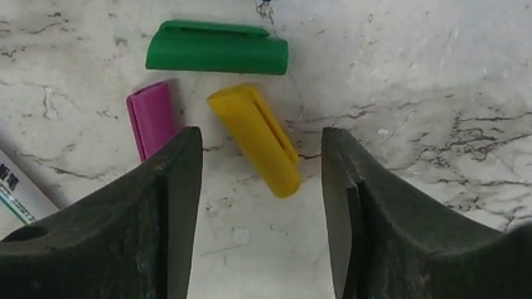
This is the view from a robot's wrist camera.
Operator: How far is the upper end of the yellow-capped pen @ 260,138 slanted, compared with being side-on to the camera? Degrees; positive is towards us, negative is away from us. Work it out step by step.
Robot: Ends: upper 225,86; lower 296,191
Axis, lower to upper (right, down, forward): [-0.52, -0.75, -0.40]
Result: 23
